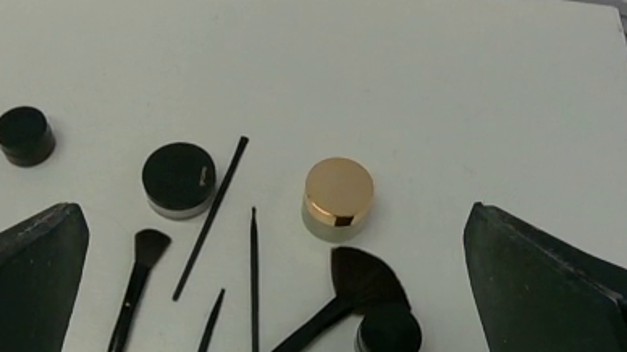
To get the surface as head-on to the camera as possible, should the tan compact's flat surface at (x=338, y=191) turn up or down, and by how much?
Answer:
Turn it 25° down.
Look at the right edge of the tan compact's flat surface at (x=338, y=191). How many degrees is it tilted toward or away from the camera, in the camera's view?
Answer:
6° away.
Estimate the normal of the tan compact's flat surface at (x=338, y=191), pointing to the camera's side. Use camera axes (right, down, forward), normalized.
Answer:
[0.06, -0.44, -0.89]
